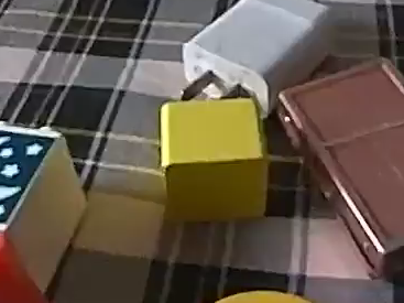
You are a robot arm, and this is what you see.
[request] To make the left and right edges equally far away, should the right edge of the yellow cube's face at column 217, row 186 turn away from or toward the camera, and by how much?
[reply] Turn it toward the camera by 5°.
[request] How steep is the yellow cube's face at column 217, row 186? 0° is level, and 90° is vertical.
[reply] 88°.
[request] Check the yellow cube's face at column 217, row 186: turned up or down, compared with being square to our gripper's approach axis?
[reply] Down.
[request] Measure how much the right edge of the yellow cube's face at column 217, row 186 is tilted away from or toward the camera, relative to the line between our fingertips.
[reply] Away by 2°.
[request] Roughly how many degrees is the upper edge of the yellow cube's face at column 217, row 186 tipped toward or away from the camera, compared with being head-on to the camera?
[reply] Toward by 48°.
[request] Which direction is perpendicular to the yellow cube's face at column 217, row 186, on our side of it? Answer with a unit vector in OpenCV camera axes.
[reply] x=0.04, y=0.71, z=-0.70
